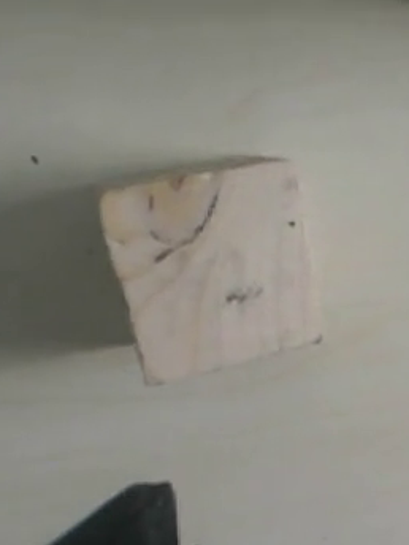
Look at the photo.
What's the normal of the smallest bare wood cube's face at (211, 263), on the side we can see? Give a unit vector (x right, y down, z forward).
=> x=0.13, y=0.15, z=-0.98
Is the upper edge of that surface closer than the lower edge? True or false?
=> True.
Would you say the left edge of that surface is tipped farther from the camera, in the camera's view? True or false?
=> False.
